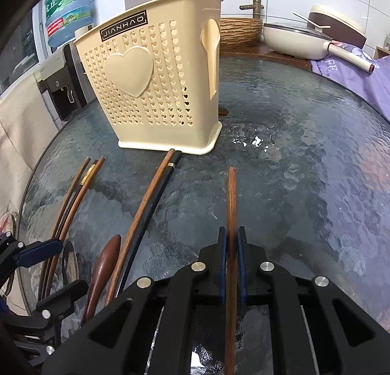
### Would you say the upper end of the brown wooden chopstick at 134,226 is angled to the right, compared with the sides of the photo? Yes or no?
yes

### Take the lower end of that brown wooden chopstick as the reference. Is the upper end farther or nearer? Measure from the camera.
farther

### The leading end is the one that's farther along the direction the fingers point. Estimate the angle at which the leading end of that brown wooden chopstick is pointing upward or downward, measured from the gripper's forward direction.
upward by 39°

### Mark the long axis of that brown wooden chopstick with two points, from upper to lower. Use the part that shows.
172,148 and 107,306

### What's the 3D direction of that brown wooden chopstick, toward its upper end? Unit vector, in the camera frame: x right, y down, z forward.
x=0.30, y=-0.80, z=0.53

